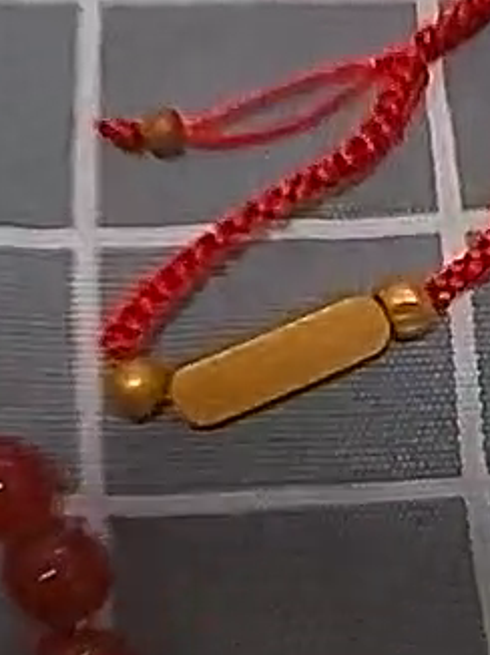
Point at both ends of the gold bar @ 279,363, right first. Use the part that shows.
386,313 and 171,410

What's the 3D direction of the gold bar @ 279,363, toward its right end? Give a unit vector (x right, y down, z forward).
[0.91, -0.42, 0.04]

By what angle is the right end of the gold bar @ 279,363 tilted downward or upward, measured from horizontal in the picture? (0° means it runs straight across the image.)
24° up

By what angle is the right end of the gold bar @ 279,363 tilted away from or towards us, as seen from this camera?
3° away

